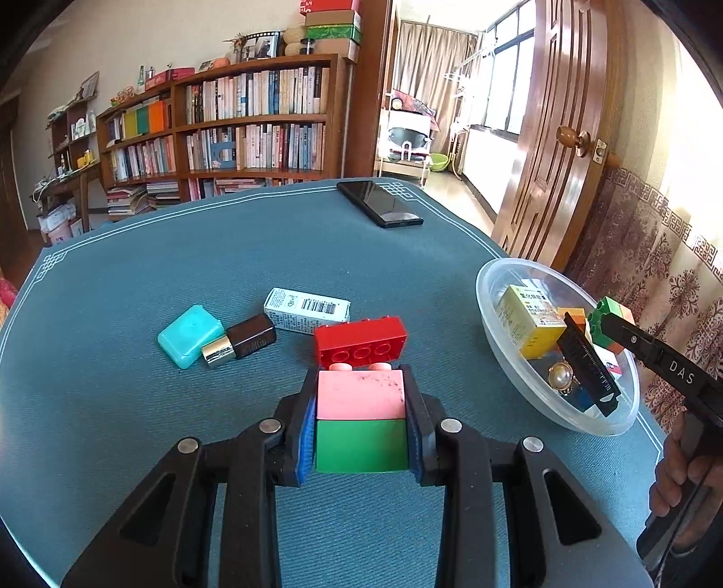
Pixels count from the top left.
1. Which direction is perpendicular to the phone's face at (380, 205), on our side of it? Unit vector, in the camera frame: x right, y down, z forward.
[0.14, -0.74, -0.66]
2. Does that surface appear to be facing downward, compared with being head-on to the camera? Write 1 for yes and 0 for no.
0
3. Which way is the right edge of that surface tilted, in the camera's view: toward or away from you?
away from me
